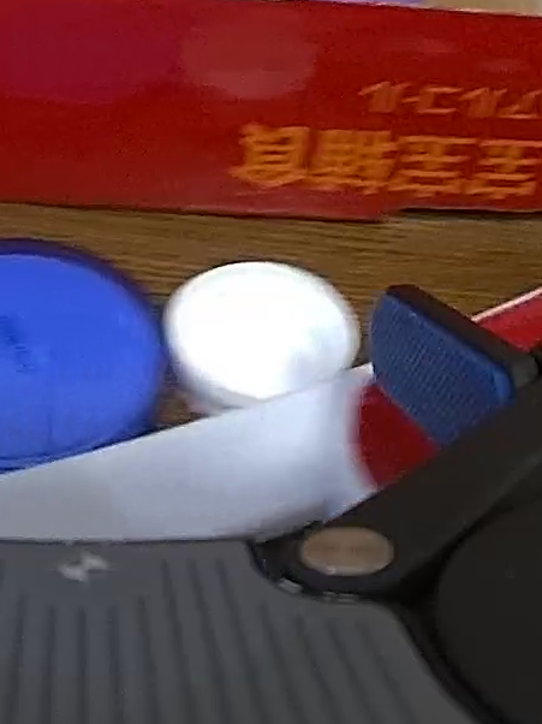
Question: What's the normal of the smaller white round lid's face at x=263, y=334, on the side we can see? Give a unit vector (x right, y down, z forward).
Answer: [0.12, -0.66, -0.74]

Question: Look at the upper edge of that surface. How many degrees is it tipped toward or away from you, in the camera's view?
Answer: 44° away

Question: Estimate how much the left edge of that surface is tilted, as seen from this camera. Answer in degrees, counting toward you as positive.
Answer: 9

